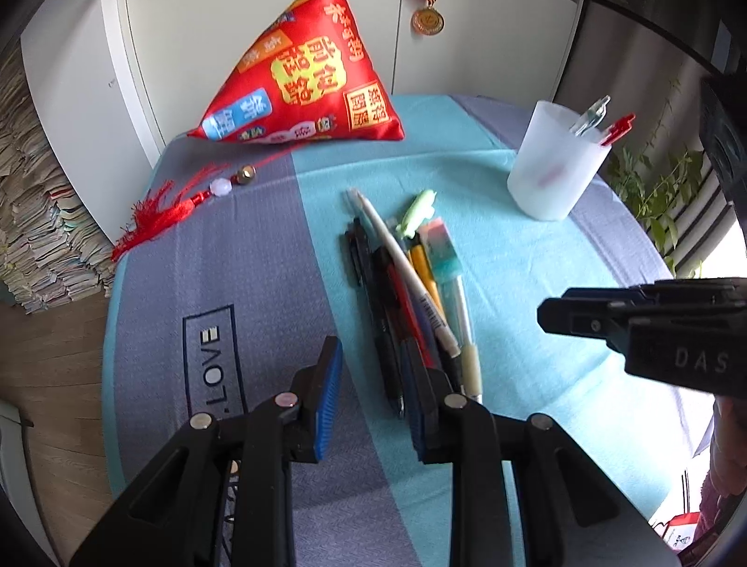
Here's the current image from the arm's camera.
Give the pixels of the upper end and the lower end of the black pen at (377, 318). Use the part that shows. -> (353, 218) and (401, 416)
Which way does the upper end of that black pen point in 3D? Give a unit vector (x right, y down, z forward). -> (-0.21, -0.84, 0.51)
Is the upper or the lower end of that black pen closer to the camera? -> the lower end
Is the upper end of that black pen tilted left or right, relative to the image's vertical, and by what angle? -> 14 degrees left
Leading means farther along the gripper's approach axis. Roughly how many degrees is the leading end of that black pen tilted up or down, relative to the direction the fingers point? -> 41 degrees up
